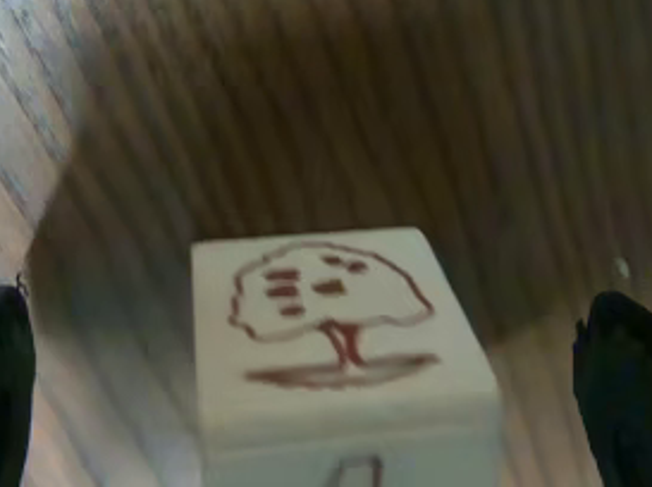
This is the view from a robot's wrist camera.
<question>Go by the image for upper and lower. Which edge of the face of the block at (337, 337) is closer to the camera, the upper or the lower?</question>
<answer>Lower.</answer>
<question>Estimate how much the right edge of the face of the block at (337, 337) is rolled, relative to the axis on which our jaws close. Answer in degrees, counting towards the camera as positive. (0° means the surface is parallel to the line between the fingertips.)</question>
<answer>1</answer>
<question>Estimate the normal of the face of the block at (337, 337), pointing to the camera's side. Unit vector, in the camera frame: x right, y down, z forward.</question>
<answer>(0.00, -0.86, -0.50)</answer>
